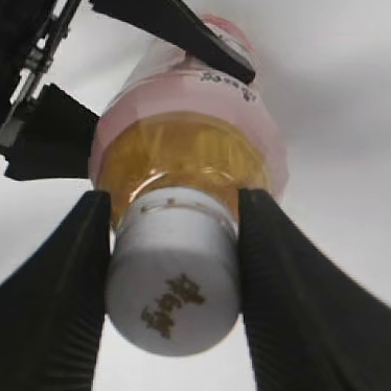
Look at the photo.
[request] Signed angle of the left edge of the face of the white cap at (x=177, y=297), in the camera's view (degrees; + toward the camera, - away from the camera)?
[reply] -2
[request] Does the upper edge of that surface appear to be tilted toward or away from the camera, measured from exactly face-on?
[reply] toward
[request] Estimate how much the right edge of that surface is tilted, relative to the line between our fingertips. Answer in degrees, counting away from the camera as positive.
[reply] -3
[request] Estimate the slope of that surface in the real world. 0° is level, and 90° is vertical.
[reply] 24 degrees
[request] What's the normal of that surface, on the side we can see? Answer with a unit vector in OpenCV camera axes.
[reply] [0.00, 0.33, -0.94]
